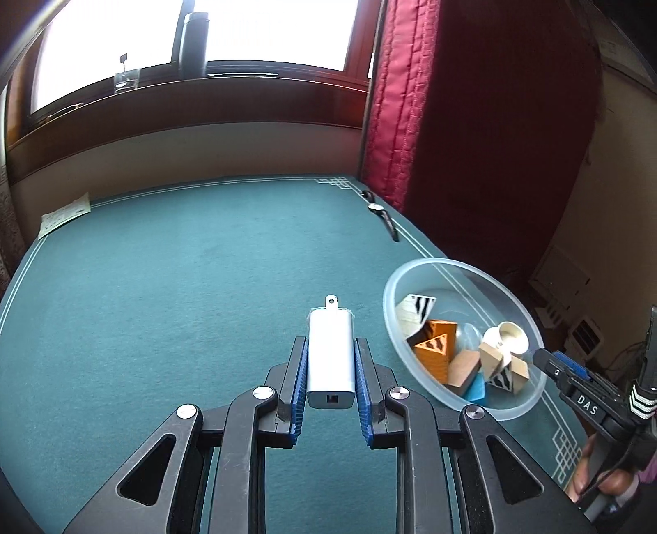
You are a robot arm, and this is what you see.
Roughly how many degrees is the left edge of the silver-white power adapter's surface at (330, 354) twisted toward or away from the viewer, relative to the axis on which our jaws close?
6° toward
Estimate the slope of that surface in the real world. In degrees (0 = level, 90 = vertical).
7°
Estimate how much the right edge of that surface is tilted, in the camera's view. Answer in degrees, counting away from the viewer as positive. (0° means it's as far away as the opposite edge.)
8
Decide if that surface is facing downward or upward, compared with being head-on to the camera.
Up
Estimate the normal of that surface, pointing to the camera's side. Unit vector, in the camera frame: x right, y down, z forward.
(0.12, -0.70, -0.70)
